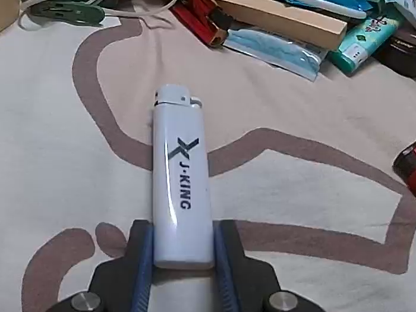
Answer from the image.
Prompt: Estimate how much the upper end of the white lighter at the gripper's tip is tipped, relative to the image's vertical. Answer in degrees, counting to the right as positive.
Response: -4

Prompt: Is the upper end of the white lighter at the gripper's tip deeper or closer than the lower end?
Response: Deeper

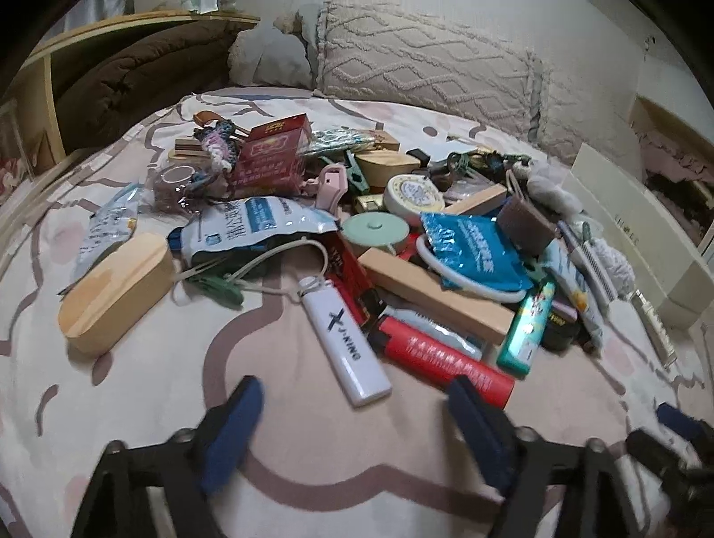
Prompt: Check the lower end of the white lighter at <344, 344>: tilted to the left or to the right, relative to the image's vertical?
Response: To the right

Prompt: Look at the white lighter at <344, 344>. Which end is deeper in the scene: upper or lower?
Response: The upper end

